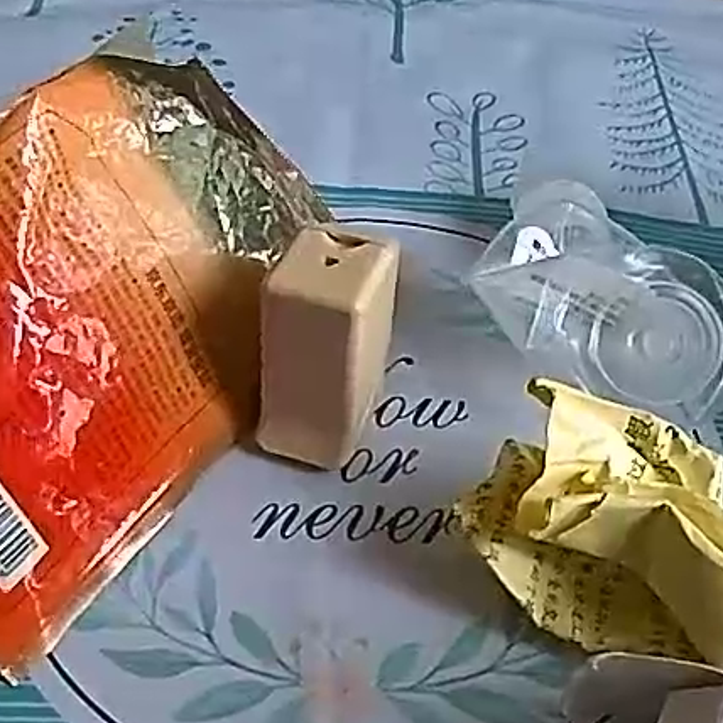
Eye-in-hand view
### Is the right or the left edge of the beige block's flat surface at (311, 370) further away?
The left edge

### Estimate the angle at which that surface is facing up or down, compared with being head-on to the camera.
Down by 43°

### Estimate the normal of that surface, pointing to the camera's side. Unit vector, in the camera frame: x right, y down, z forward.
x=-0.32, y=0.63, z=-0.70

